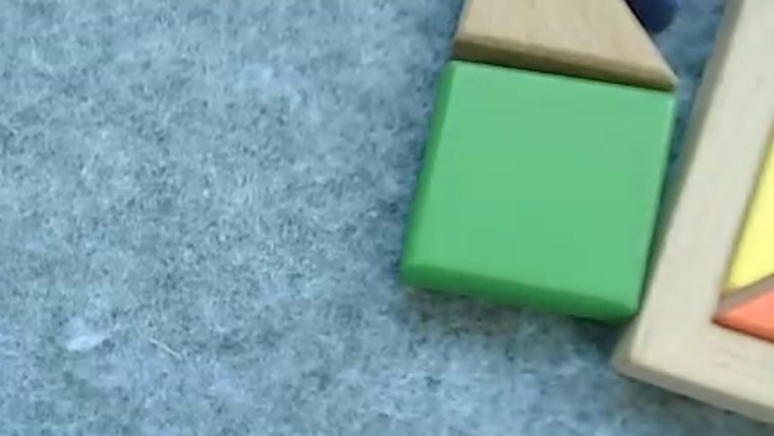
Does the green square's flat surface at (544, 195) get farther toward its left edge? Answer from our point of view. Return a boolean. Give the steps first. Normal (right, down, forward): x=0.09, y=-0.34, z=-0.94
Result: False
